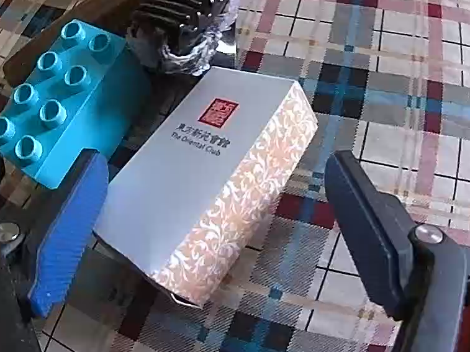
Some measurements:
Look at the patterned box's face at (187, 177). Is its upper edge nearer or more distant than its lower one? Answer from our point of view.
More distant.
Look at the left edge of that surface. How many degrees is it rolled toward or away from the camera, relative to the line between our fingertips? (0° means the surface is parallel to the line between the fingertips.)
17 degrees away from the camera.
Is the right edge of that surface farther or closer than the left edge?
Closer.
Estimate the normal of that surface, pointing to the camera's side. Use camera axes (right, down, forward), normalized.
(-0.24, -0.45, -0.86)
